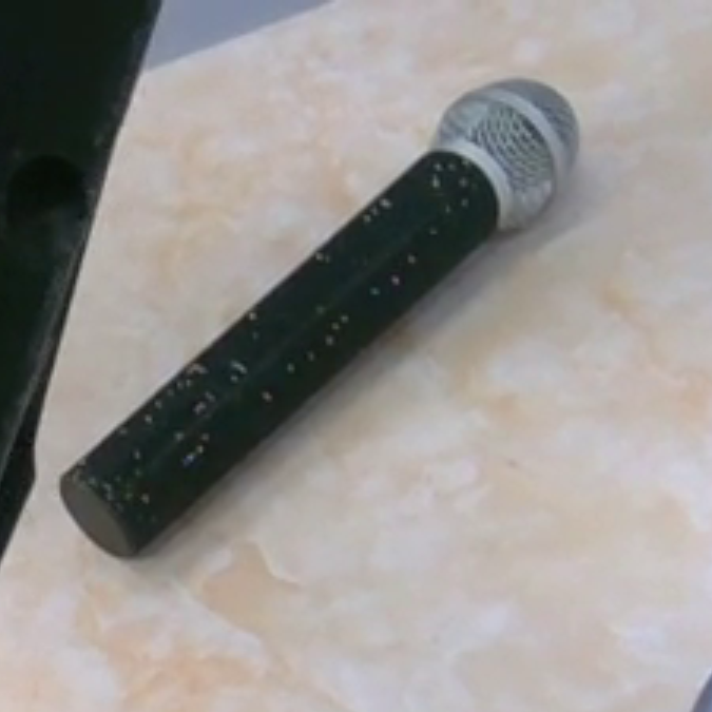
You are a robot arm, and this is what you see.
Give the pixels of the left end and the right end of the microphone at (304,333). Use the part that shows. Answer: (83,529) and (566,101)
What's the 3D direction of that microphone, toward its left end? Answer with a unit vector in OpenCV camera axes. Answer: x=-0.64, y=0.58, z=-0.50
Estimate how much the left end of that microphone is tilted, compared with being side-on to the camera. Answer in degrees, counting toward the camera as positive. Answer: 31
